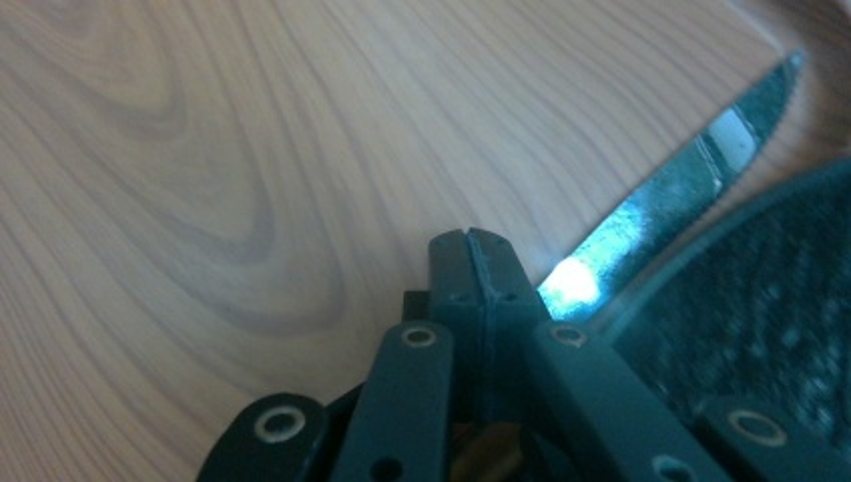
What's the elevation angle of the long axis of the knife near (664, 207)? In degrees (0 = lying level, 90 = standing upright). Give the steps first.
Ends: right (813, 60); left (552, 317)
Axis, left to right (right, down, forward): x=0.72, y=-0.70, z=0.01
Up: x=-0.10, y=-0.10, z=-0.99
Result: 1 deg

